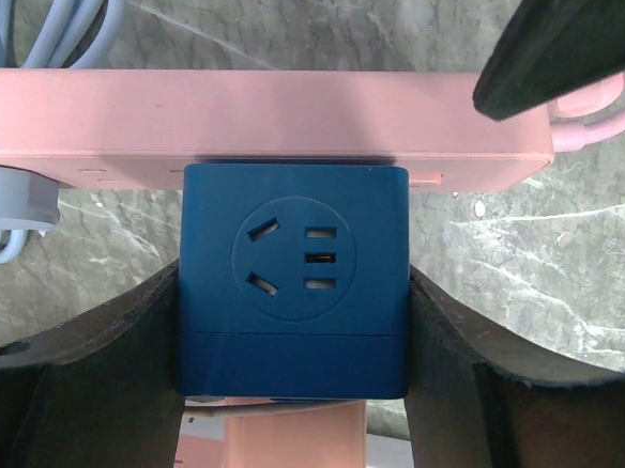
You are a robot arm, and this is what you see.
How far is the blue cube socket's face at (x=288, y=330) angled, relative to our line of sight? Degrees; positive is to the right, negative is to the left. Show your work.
Normal (right, down, forward): [-0.01, -0.15, -0.99]
Result: -4
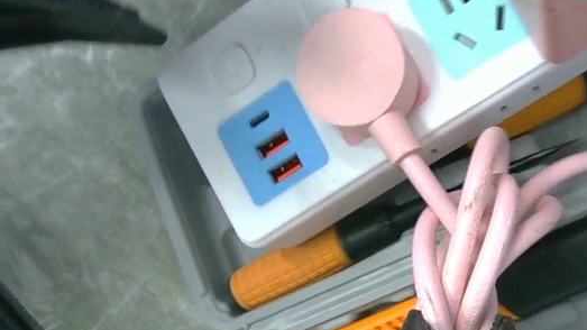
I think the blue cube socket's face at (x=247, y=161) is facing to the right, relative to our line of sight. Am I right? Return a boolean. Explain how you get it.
Normal (right, down, forward): [-0.52, -0.10, -0.85]
Result: false
